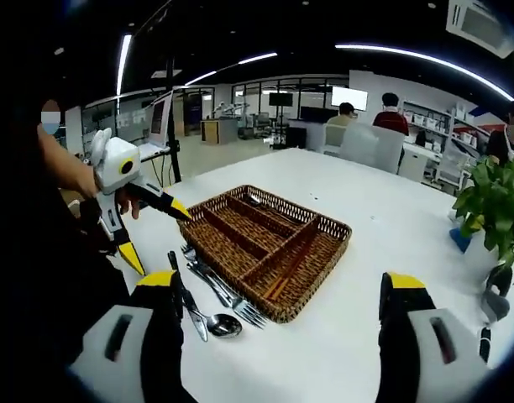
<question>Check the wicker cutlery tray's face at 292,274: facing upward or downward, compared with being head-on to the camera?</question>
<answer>Up</answer>
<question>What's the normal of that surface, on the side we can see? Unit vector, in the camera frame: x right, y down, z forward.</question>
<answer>[-0.03, -0.85, -0.52]</answer>
